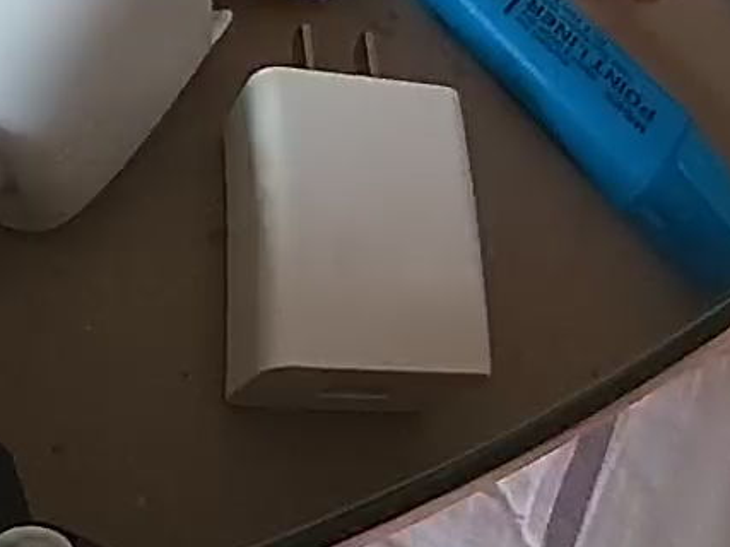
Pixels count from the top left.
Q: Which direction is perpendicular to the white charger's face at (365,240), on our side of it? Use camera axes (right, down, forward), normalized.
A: [0.38, -0.35, -0.85]
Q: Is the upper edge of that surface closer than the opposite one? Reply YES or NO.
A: NO
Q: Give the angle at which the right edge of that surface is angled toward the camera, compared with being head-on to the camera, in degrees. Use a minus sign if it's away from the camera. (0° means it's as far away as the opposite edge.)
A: -24
